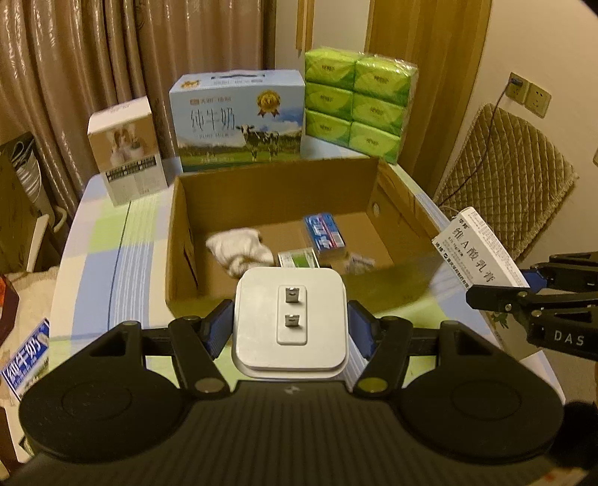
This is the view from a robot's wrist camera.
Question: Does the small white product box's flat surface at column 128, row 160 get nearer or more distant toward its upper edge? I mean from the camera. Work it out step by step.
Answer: Normal (right, down, forward): [0.51, 0.67, -0.55]
Result: Nearer

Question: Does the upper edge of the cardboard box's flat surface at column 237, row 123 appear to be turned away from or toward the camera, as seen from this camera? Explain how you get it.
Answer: Normal (right, down, forward): [0.12, 0.74, -0.66]
Result: Toward

